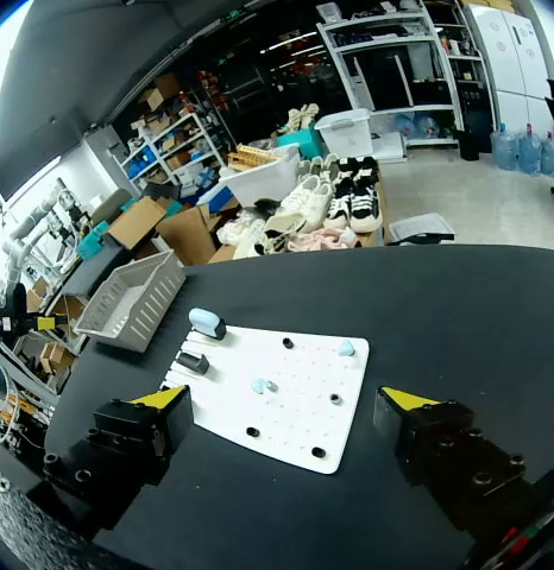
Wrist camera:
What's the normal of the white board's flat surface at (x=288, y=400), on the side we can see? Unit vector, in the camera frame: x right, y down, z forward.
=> x=-0.40, y=-0.67, z=-0.63
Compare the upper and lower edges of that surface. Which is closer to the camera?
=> Lower.
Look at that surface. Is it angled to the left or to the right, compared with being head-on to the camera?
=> Left.
